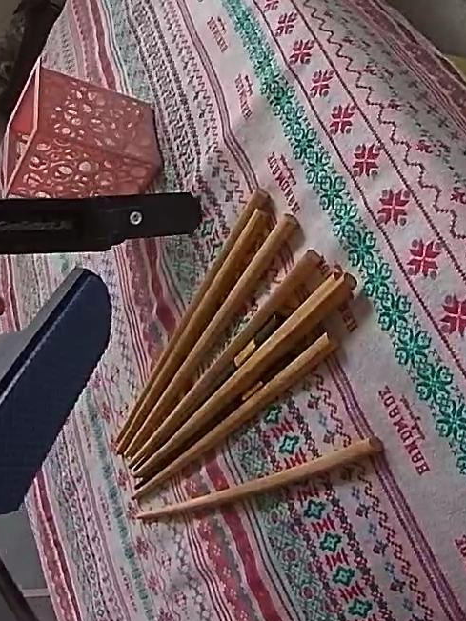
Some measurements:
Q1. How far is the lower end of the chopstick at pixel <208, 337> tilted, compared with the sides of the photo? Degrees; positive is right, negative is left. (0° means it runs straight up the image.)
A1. -34

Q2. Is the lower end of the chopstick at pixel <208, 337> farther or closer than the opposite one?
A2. Farther

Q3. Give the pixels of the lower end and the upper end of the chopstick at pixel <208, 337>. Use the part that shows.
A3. <127, 457> and <290, 215>

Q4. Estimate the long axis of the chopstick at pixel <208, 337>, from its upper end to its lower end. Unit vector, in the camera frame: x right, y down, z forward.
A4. (-0.45, 0.67, 0.59)

